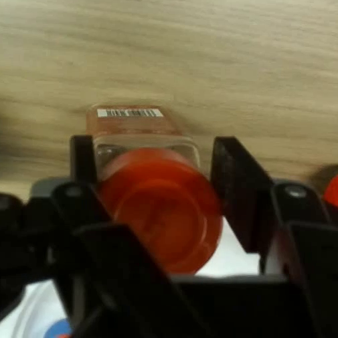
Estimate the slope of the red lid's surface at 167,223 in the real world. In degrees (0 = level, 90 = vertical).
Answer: 3°
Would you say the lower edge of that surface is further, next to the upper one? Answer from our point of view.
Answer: yes
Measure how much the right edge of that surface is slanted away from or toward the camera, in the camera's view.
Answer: 8° away
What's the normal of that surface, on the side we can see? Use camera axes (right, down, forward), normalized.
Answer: (0.13, 0.35, -0.93)
